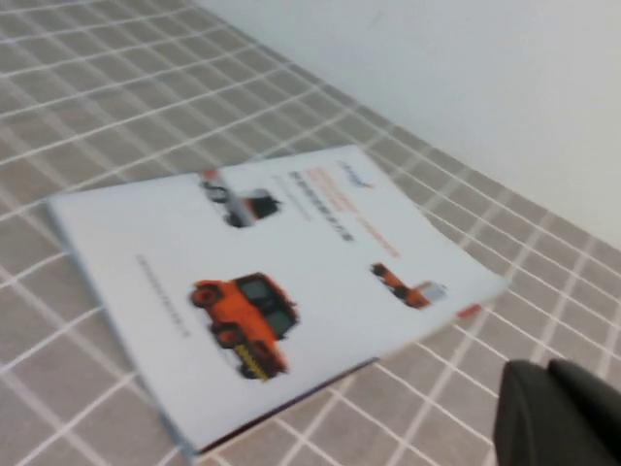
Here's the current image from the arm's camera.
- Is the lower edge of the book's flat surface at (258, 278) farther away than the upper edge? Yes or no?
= no
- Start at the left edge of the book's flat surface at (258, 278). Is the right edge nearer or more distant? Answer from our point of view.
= more distant
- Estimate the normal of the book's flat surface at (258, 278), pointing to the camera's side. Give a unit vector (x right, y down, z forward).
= [0.31, -0.72, -0.62]
